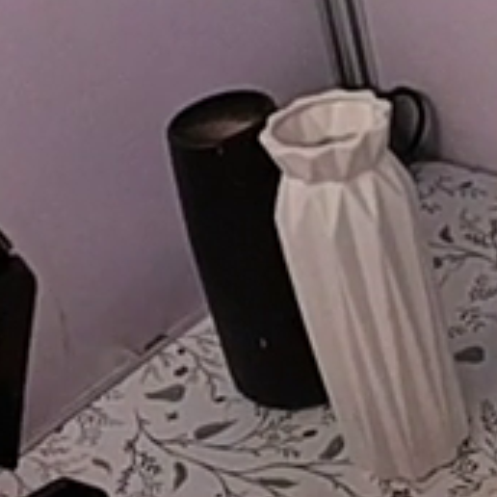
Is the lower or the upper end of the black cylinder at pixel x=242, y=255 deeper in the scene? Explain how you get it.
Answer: Ends: upper x=209, y=96; lower x=279, y=414
Axis, lower to upper (right, down, forward): [-0.18, -0.84, -0.51]
Result: lower
